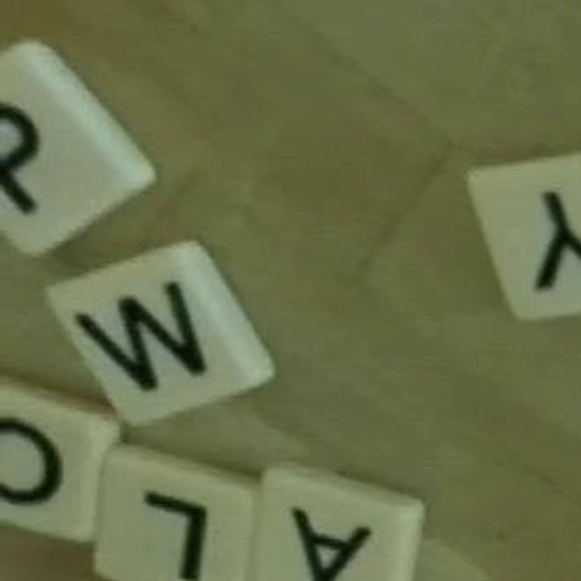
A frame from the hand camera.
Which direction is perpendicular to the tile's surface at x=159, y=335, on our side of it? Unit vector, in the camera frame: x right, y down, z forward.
[-0.48, 0.25, -0.84]

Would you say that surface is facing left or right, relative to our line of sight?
Left.

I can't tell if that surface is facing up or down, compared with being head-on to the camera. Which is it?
Down.

